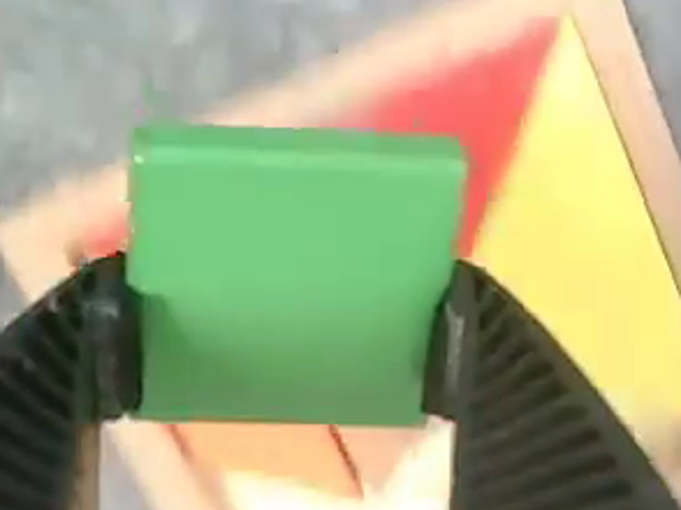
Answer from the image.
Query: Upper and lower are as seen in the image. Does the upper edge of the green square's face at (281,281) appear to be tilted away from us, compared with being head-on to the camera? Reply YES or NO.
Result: NO
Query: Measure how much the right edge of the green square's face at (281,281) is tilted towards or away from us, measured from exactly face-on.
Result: away by 3°
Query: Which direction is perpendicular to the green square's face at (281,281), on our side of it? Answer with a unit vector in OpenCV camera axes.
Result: (0.09, 0.43, -0.90)
